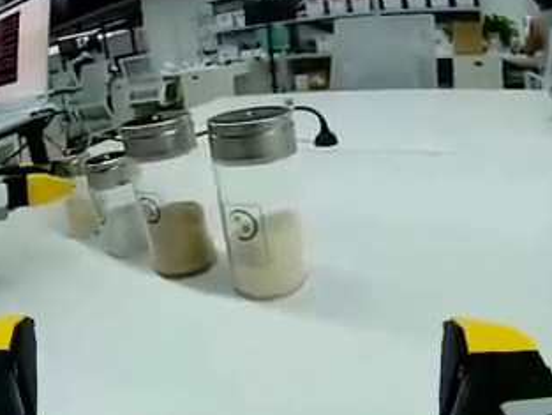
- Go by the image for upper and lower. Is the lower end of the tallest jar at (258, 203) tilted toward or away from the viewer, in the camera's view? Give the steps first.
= Ends: lower (270, 298); upper (247, 108)
Axis, upper to lower (right, down, forward): x=0.10, y=0.92, z=0.39
Result: Away
